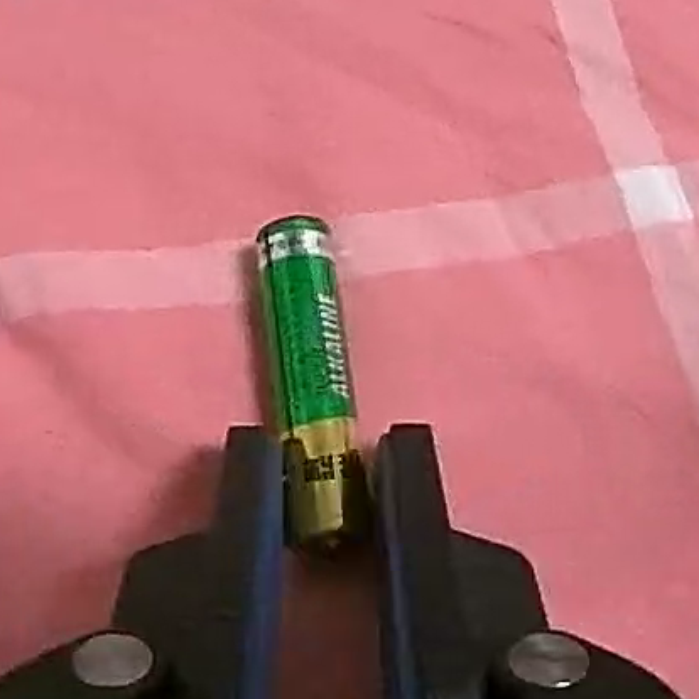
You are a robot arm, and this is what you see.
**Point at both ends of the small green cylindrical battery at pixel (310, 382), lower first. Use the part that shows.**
(333, 547) and (288, 216)

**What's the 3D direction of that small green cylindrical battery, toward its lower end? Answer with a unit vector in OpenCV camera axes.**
[0.14, 0.87, -0.48]

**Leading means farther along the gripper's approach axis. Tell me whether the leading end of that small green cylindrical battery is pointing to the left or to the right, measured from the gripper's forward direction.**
To the left.

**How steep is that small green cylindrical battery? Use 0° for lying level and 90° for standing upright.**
4°.

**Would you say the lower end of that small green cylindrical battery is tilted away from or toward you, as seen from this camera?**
Toward me.

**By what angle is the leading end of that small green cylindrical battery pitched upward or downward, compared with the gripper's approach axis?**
Upward by 37°.

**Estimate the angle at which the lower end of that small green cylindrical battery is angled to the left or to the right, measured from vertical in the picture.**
To the right by 8°.

